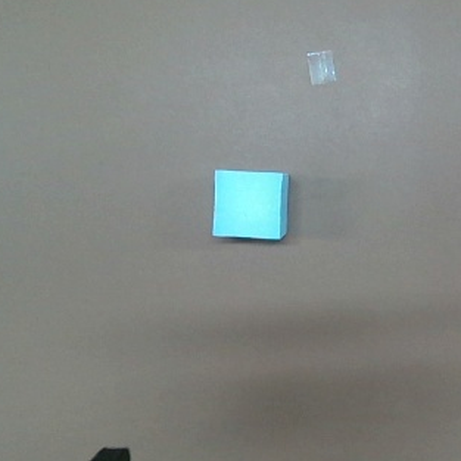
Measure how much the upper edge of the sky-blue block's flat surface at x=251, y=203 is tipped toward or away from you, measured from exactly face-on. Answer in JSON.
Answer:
{"direction": "none", "degrees": 0}
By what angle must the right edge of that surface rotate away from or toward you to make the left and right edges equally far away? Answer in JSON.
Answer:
{"turn": "away", "degrees": 11}
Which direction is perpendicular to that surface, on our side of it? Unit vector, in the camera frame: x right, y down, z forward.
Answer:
[-0.22, 0.04, -0.98]
